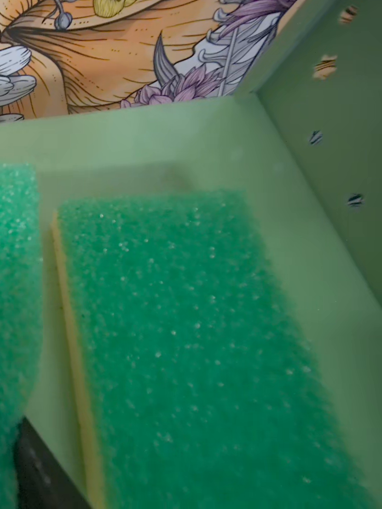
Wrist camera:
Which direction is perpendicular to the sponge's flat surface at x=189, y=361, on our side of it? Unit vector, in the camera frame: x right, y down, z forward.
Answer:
x=0.45, y=-0.40, z=-0.80
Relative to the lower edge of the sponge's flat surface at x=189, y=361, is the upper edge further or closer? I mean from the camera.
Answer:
Further.
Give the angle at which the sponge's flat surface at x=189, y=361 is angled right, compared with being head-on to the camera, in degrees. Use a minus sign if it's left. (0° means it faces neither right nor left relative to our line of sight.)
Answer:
28
